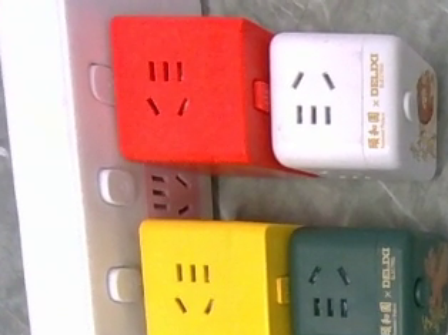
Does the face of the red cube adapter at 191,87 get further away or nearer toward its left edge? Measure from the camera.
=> Further away
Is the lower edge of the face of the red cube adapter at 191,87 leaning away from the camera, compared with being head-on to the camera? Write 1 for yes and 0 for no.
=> 0
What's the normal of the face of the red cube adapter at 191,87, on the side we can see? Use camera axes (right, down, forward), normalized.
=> x=-0.56, y=-0.08, z=-0.83
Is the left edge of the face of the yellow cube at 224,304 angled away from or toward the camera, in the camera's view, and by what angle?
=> Away by 35 degrees
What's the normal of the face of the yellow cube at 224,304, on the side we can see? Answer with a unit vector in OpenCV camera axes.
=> x=-0.56, y=-0.10, z=-0.82
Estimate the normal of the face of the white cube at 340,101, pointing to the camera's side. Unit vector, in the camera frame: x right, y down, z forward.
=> x=-0.56, y=-0.10, z=-0.83
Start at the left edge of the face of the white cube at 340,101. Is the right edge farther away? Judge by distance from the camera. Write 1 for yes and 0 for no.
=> 0
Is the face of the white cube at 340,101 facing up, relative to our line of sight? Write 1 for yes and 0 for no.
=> 1
